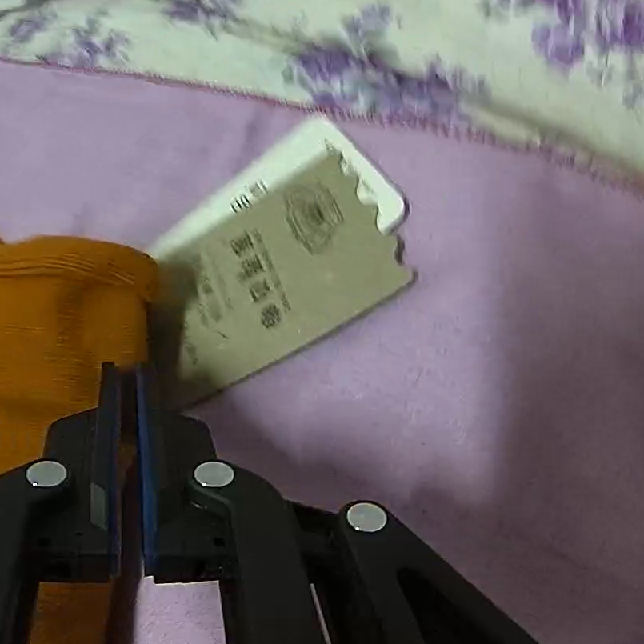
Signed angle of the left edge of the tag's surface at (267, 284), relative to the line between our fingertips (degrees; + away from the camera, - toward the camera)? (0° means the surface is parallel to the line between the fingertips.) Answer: 38
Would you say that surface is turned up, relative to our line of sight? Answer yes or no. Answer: Yes.
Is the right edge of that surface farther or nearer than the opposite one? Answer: Nearer.
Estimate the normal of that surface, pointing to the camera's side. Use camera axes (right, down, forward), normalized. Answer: x=-0.29, y=-0.26, z=-0.92
